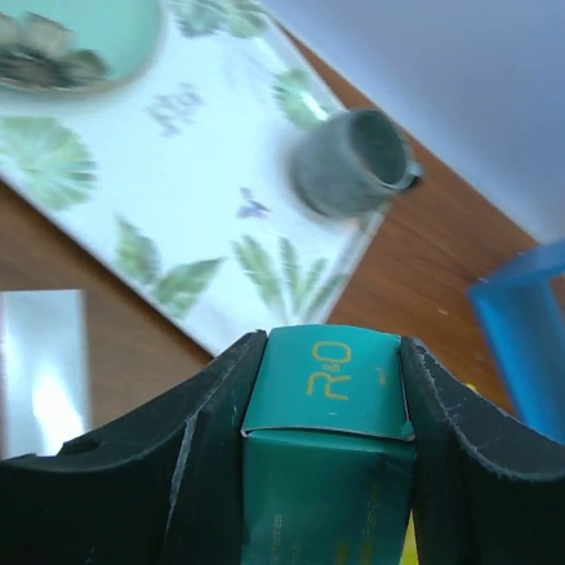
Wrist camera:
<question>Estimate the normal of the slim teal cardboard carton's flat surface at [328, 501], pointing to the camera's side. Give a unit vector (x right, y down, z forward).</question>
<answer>x=-0.16, y=0.29, z=-0.94</answer>
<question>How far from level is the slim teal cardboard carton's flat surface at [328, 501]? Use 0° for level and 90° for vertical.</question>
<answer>52°.</answer>
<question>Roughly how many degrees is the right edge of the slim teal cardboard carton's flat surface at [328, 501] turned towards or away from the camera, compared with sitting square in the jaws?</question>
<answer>2° towards.</answer>
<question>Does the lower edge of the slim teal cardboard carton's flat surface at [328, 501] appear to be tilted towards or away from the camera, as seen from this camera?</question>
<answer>Away.</answer>
